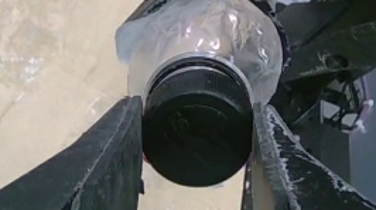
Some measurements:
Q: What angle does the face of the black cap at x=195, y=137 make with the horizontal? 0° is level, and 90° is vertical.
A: 56 degrees
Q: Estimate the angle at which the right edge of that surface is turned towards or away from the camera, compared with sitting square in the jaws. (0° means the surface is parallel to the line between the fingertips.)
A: 2 degrees towards
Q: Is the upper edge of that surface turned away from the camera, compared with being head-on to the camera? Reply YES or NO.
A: NO
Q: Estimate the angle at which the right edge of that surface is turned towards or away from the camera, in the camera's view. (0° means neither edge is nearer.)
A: 5 degrees towards
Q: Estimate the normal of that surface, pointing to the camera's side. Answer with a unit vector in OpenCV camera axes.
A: x=-0.09, y=0.37, z=-0.92
